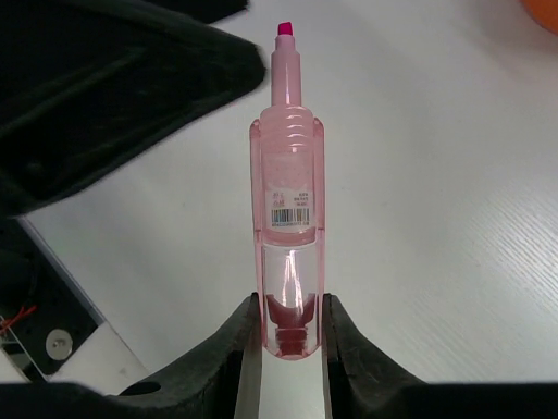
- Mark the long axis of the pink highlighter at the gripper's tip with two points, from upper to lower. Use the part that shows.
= (284,23) and (292,359)
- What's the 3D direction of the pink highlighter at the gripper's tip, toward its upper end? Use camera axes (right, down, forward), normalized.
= x=-0.02, y=-0.98, z=0.18
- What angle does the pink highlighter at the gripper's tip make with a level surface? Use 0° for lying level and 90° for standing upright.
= 2 degrees
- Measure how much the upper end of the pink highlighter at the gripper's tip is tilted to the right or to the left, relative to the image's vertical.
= to the left by 1 degree
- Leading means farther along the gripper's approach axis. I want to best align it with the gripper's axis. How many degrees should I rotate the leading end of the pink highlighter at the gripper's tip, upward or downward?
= turn it downward by 35 degrees
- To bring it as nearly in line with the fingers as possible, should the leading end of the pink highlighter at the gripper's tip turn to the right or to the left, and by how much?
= turn it to the right by 1 degree
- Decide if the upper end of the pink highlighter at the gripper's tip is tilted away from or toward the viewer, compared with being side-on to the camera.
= away from the viewer
